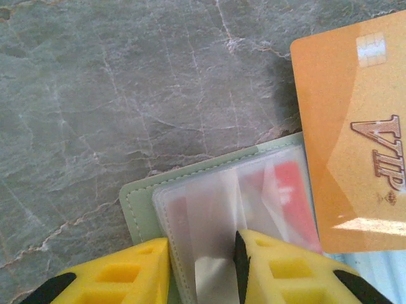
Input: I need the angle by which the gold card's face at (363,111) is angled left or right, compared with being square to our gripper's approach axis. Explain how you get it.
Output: Normal (right, down, forward): x=-0.25, y=0.14, z=-0.96
Fingers: x=0.00, y=-0.43, z=0.90
Result: Left by 14°
